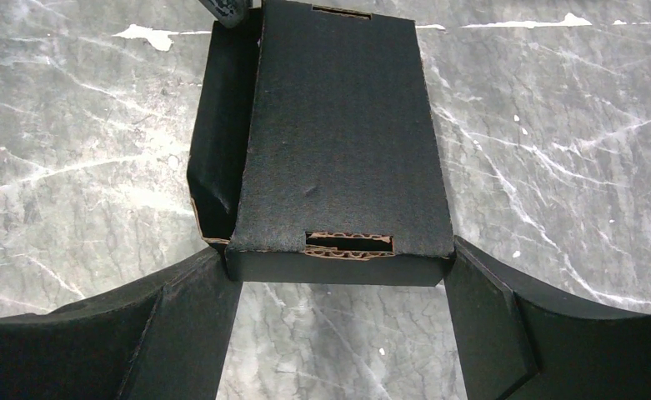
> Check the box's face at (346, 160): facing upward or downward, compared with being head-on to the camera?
upward
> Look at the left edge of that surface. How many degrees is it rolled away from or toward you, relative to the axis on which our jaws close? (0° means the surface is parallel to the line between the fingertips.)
toward me by 12°
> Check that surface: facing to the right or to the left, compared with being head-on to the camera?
to the right
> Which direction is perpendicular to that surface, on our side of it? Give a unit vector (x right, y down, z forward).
(0.12, -0.45, -0.88)
